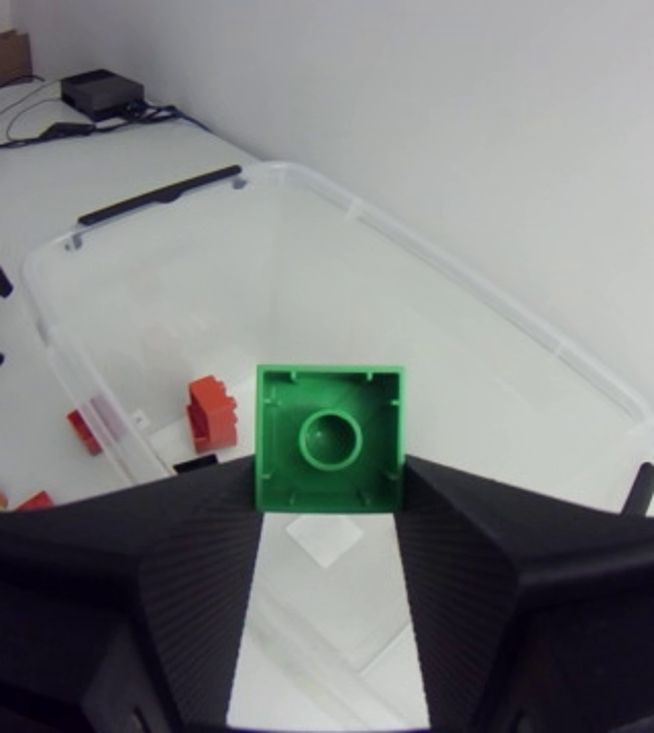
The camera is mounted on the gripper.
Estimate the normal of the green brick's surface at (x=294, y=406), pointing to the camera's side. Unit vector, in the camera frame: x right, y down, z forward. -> [0.01, -0.18, -0.98]
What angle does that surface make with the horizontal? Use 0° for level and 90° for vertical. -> 31 degrees
